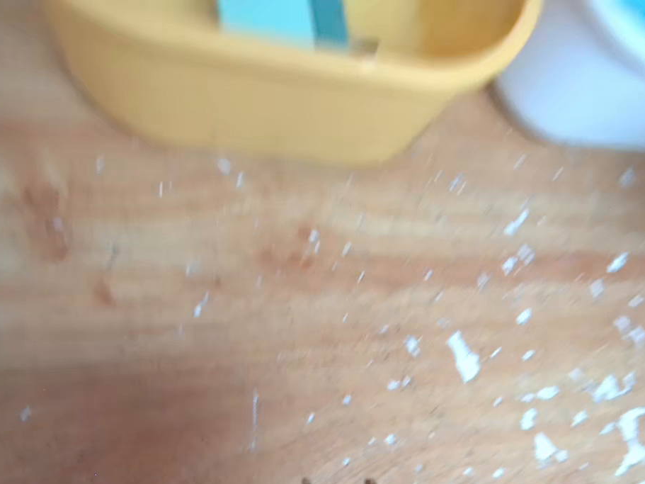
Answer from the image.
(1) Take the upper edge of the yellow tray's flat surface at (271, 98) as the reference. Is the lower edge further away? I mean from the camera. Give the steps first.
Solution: Normal (right, down, forward): (0.00, 0.97, -0.24)
Result: Yes.
